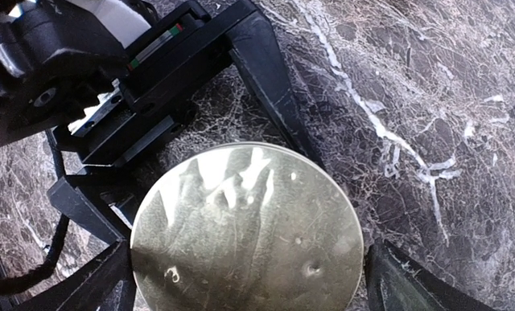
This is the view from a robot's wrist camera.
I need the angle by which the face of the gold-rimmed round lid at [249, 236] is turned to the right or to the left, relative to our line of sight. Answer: 5° to the left
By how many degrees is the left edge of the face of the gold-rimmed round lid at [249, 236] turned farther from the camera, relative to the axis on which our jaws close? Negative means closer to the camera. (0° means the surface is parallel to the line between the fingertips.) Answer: 4
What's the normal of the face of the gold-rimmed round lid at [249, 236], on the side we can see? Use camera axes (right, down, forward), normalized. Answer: [-0.06, -0.09, -0.99]
